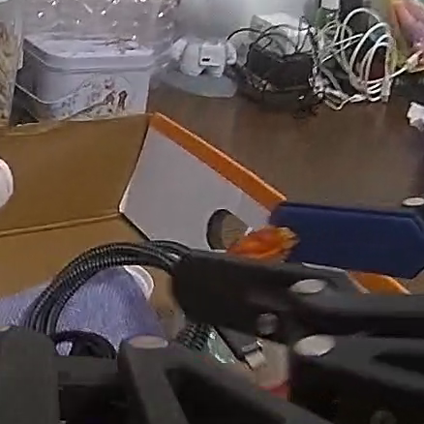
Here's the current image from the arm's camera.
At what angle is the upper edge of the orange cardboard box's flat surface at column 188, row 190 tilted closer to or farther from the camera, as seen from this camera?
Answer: farther by 3 deg
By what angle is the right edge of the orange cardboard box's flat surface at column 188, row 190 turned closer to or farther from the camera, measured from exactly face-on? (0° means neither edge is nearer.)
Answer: closer by 47 deg
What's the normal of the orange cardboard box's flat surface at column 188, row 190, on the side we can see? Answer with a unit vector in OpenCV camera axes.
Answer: (-0.71, -0.01, -0.71)
